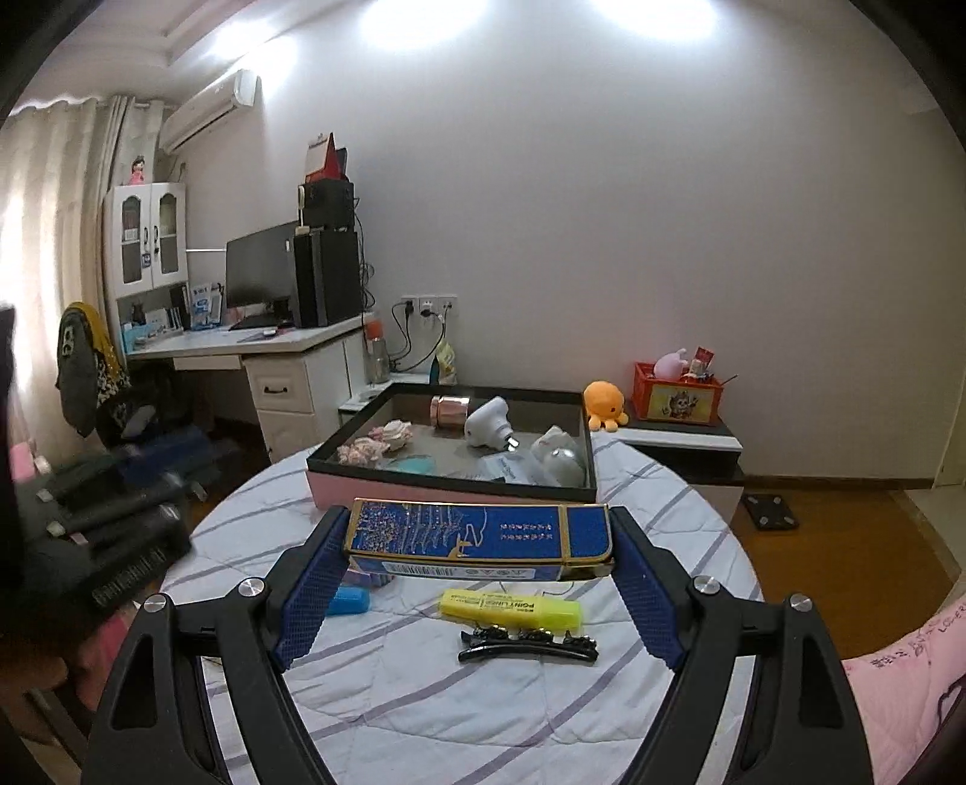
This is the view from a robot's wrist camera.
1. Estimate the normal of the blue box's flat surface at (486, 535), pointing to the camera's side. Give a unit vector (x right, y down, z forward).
(-0.04, -0.75, -0.66)
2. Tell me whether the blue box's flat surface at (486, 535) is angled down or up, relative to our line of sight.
up
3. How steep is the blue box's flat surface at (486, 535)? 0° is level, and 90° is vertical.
21 deg
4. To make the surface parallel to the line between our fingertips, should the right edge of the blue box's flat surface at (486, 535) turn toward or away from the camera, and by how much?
turn it 3 deg away from the camera
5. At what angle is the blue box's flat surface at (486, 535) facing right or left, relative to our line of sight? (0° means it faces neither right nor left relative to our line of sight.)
2 deg left
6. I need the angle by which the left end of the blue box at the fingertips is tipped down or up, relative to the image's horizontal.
0 deg
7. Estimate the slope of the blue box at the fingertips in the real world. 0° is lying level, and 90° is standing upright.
1 deg
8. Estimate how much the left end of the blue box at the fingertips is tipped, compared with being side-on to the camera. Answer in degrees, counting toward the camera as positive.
-4
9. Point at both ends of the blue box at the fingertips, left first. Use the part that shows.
(345, 536) and (612, 538)
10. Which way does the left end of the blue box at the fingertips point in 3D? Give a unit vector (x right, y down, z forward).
(-1.00, 0.01, 0.04)
